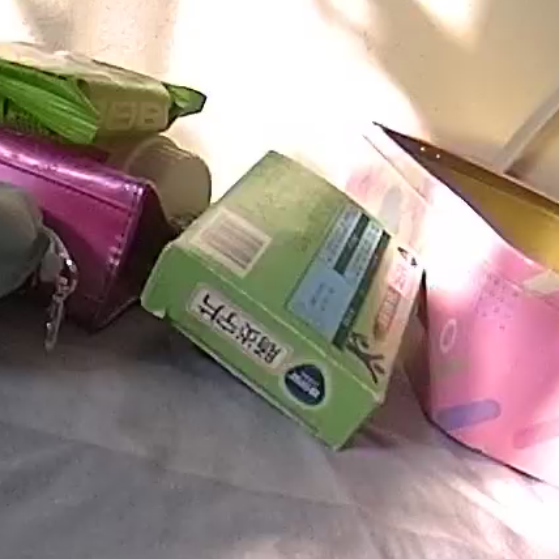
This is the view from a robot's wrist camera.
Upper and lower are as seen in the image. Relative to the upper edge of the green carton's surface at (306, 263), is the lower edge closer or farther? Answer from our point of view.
Closer.
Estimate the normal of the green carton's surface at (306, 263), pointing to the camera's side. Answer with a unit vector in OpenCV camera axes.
(0.51, -0.73, -0.45)
